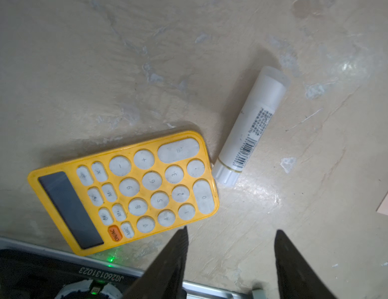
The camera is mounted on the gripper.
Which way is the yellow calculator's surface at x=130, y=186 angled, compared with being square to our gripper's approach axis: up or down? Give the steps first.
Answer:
Normal (right, down, forward): [-0.03, 0.33, -0.94]
Fingers: [0.17, -0.47, 0.86]
Result: Up.
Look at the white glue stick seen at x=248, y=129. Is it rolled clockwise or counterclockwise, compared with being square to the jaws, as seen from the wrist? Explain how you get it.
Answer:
Ends: upper x=279, y=70; lower x=219, y=183
Axis, lower to upper (right, down, forward): [0.42, -0.85, -0.33]
Fingers: [0.17, -0.47, 0.86]
Result: Clockwise.
